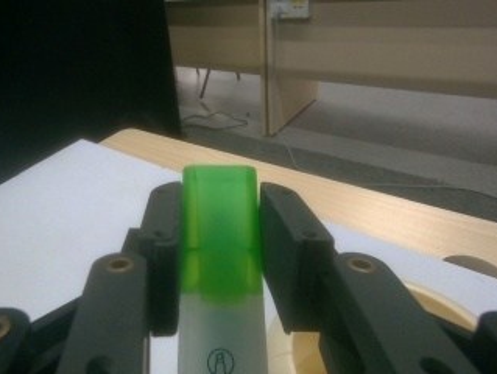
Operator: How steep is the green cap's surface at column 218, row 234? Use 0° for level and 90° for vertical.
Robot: 35°.
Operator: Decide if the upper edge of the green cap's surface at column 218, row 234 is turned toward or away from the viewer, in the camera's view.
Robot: Away.
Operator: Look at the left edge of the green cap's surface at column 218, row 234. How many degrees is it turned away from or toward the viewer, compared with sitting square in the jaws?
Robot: 1° away.
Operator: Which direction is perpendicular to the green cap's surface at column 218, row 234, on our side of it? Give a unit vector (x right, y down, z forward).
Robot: [0.16, -0.30, -0.94]
